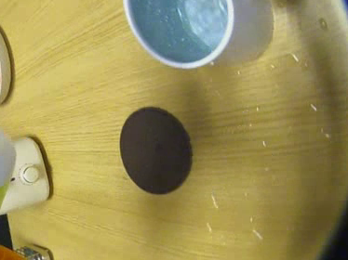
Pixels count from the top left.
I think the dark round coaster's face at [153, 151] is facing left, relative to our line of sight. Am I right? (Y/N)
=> Y
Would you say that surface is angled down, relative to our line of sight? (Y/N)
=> Y
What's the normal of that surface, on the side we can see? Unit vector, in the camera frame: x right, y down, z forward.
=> x=-0.49, y=0.22, z=-0.84
